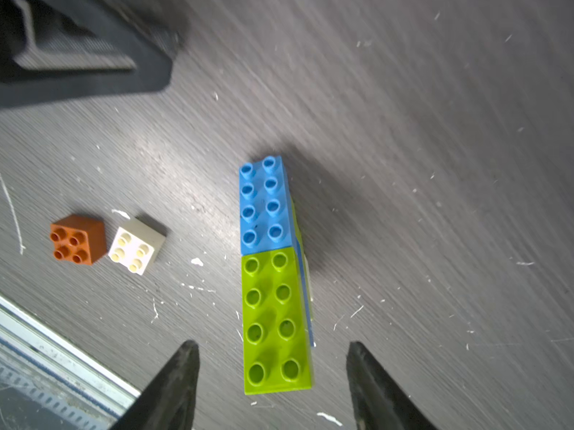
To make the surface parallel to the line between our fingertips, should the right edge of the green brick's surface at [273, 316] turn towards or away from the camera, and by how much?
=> turn it 11° away from the camera
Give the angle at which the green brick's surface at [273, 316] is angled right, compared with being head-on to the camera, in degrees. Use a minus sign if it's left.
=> -14
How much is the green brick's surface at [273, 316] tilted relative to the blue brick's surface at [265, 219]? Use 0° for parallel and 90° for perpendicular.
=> 1°
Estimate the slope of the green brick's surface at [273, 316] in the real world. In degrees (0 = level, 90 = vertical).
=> 50°
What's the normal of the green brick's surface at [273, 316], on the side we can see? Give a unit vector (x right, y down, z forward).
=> x=-0.19, y=-0.46, z=-0.87
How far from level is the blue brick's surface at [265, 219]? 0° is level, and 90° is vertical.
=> 51°
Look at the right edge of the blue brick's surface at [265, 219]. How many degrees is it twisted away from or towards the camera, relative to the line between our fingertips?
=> 12° towards
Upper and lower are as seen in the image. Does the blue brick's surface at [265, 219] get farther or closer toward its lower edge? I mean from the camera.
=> closer
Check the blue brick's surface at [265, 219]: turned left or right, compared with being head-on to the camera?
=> left
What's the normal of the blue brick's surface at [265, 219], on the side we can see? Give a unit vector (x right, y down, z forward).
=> x=-0.20, y=-0.48, z=-0.86
